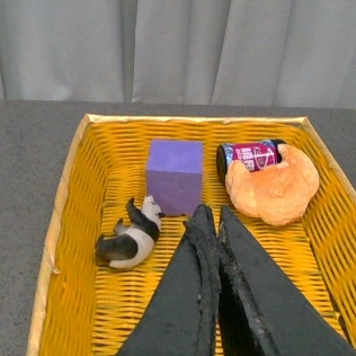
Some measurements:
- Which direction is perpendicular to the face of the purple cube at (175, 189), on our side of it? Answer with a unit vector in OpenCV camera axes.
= x=-0.03, y=0.63, z=-0.77
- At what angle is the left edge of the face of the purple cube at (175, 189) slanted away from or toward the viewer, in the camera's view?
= 3 degrees away from the viewer
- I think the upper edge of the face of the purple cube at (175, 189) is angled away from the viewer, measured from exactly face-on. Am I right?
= no
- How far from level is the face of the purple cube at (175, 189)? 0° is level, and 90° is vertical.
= 89 degrees
